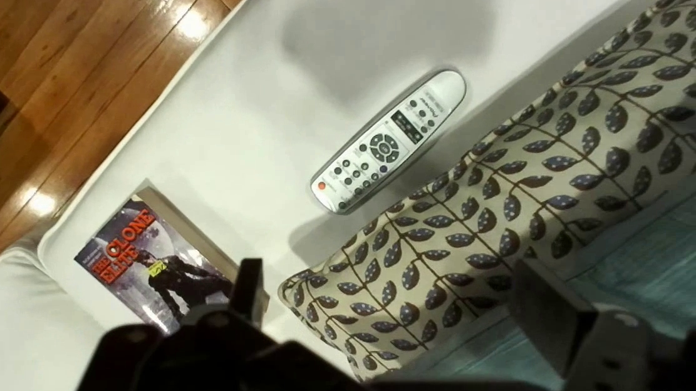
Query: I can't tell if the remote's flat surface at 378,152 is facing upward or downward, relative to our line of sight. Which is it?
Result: Downward
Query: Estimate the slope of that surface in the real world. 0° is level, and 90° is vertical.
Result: 1°
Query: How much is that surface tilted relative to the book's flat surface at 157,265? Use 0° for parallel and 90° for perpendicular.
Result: 4°
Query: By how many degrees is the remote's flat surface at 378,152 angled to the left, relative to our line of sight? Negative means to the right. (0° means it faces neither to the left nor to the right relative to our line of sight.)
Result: -3
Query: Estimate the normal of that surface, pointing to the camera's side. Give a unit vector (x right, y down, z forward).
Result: x=0.00, y=0.24, z=-0.97
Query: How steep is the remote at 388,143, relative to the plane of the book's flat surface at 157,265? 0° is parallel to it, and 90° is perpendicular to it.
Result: 0°
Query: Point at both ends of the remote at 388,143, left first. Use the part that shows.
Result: 324,206 and 459,74
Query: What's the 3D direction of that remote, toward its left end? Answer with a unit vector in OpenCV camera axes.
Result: x=-0.71, y=0.69, z=0.17
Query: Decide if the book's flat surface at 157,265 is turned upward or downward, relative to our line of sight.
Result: Downward
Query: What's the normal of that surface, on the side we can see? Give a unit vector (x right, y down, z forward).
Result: x=0.05, y=0.28, z=-0.96
